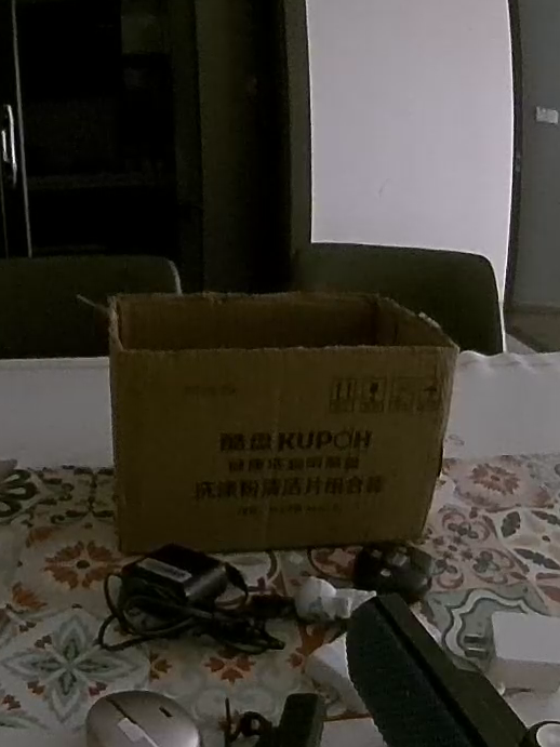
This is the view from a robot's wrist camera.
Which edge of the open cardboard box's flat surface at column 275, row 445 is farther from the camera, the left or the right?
Right

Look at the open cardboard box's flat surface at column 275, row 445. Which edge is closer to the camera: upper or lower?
Upper

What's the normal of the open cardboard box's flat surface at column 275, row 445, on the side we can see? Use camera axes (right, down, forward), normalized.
(0.22, 0.37, -0.90)

